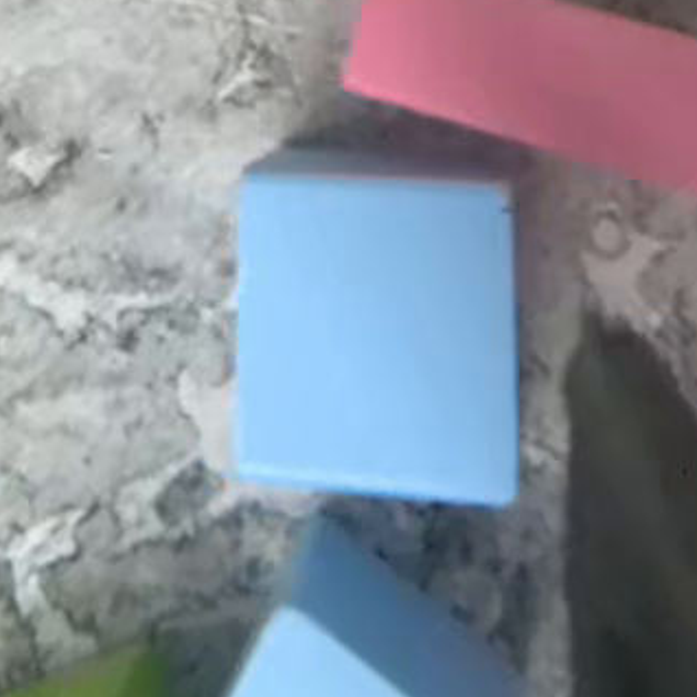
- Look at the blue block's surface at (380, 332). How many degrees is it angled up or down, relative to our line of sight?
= Down by 13 degrees
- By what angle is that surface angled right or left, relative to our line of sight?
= Left by 6 degrees
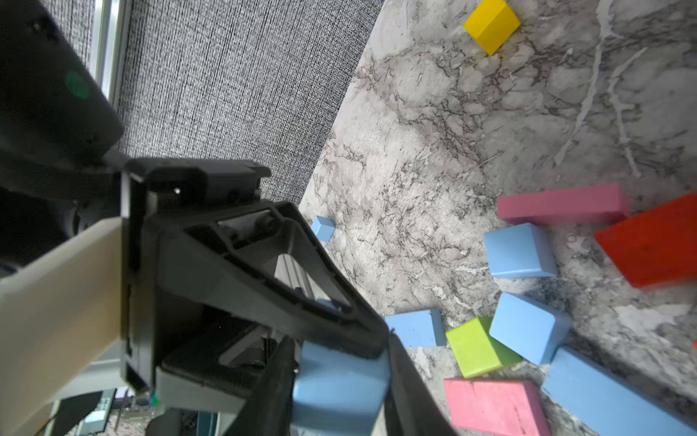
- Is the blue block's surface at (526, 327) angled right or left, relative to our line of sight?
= Left
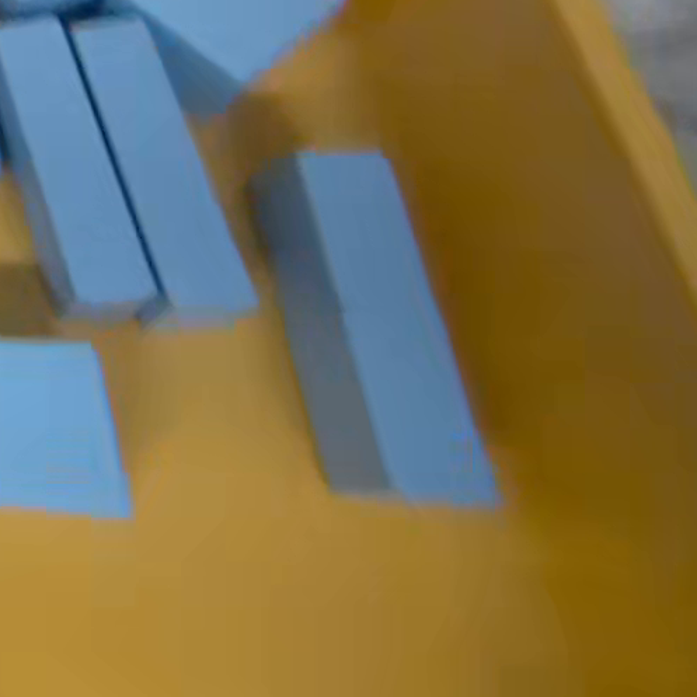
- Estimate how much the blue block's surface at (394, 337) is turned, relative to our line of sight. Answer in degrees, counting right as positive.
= 19
